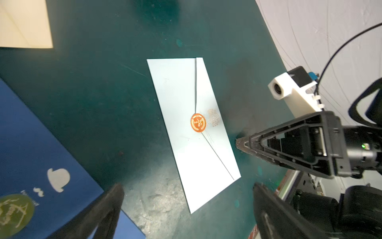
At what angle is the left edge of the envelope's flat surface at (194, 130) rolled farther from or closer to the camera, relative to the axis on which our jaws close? Closer by 29°.
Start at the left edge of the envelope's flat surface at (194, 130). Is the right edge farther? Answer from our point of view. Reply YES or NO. YES
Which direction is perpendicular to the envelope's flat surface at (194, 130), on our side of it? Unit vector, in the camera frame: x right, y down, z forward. x=0.50, y=-0.20, z=-0.84
